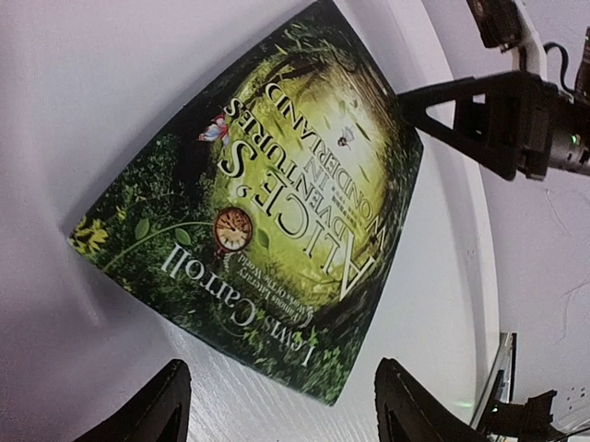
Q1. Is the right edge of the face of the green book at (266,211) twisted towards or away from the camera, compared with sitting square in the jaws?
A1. Away from the camera.

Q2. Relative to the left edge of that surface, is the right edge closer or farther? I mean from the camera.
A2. Farther.

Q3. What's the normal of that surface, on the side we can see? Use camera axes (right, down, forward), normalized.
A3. x=0.66, y=-0.09, z=-0.74

